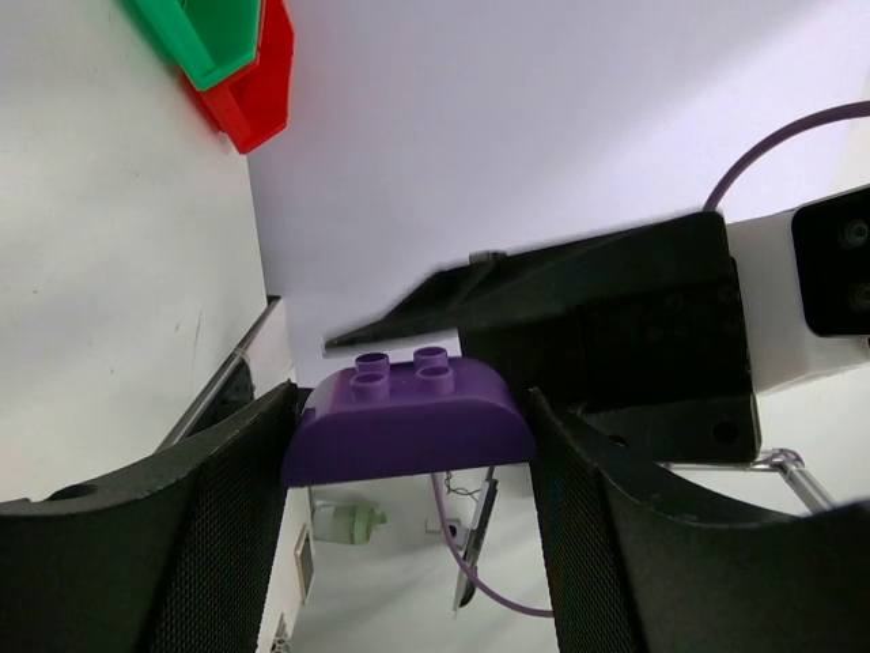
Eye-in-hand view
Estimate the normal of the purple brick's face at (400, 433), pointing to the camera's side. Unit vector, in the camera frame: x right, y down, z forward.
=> (0.07, 0.23, -0.97)
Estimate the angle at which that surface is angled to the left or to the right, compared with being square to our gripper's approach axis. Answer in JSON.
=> {"direction": "right", "degrees": 5}
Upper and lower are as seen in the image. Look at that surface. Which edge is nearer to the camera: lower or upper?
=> Upper.
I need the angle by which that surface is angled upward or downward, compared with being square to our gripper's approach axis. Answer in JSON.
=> {"direction": "up", "degrees": 37}
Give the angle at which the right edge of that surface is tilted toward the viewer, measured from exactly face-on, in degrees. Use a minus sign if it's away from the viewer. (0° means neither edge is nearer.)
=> 0
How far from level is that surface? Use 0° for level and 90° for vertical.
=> 85 degrees.
